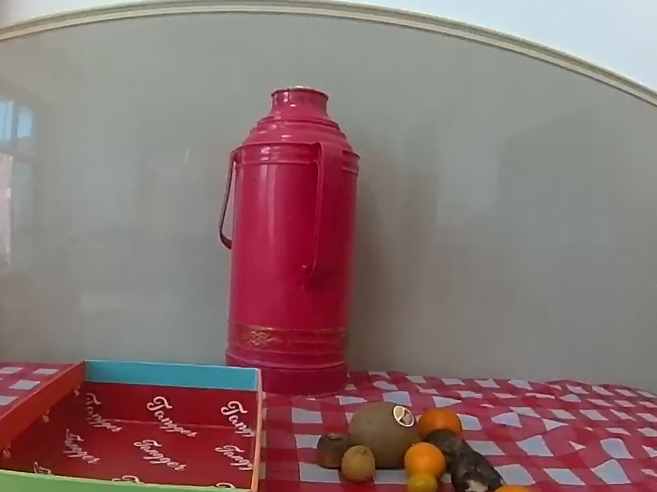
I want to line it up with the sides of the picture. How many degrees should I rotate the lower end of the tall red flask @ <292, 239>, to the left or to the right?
Turn it 1 degree to the right

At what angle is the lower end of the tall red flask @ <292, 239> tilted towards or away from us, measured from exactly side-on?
0 degrees

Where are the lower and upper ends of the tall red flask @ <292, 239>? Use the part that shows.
<289, 394> and <295, 86>

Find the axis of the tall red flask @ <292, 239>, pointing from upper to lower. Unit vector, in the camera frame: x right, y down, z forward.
x=-0.04, y=1.00, z=0.00

